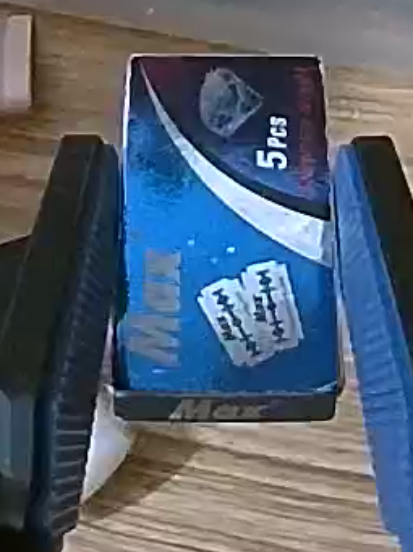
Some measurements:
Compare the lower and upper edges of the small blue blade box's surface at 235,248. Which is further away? Upper
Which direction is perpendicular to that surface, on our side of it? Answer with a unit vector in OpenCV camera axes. [-0.01, -0.31, -0.95]
